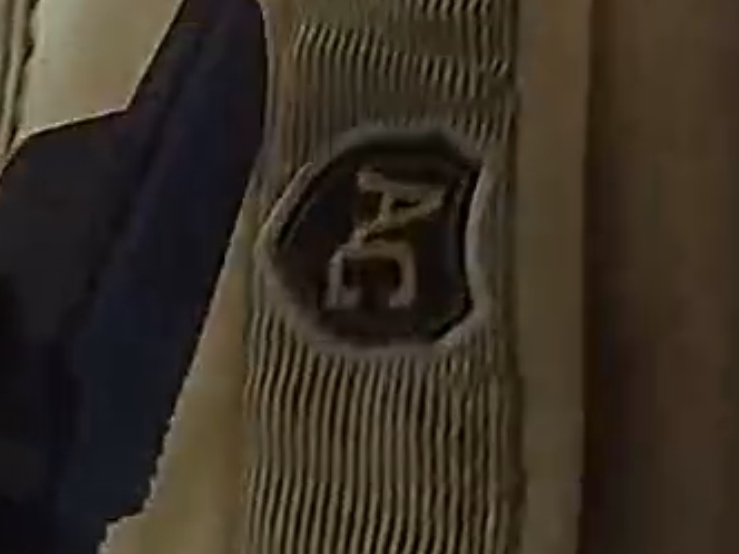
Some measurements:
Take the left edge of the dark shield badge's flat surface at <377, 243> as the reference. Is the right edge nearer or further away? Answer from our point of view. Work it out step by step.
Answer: Normal (right, down, forward): [-0.55, -0.17, -0.82]
Result: Nearer.
